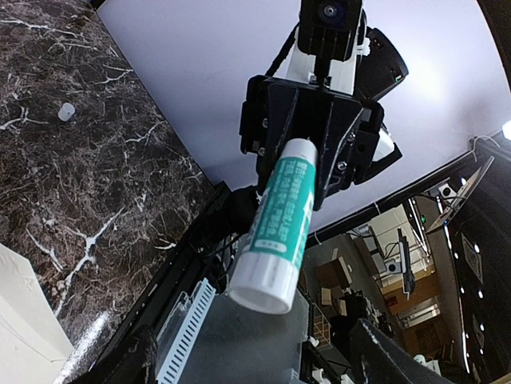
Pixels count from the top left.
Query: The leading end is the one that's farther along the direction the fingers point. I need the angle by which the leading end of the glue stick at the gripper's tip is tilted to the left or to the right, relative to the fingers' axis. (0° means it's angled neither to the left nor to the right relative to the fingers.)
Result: to the right by 18°
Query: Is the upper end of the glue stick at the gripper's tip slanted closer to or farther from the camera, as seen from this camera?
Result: farther from the camera
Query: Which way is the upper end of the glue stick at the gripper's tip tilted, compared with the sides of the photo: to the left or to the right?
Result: to the right
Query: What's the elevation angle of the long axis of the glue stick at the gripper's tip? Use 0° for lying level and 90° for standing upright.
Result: 21°
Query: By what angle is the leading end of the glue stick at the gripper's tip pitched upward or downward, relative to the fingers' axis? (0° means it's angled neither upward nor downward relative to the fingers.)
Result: upward by 29°
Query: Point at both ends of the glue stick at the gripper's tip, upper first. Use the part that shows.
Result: 301,138 and 258,311
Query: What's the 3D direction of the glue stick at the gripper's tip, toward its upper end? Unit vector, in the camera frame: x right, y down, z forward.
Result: [0.26, -0.77, 0.59]
